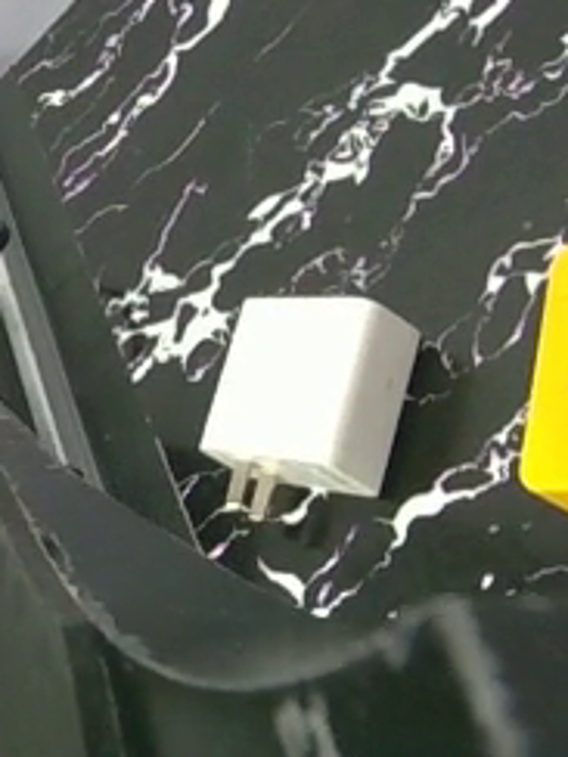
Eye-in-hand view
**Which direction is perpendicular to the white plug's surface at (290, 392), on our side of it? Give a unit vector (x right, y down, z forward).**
(-0.59, -0.37, -0.72)

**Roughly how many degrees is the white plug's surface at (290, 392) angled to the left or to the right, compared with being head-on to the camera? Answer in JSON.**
{"direction": "left", "degrees": 39}

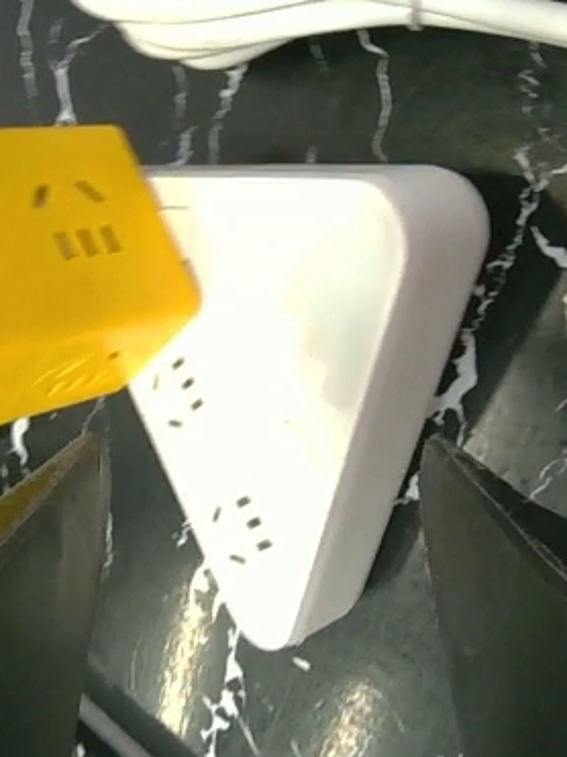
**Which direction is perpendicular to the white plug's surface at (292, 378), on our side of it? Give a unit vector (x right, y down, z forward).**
(-0.70, 0.24, -0.67)

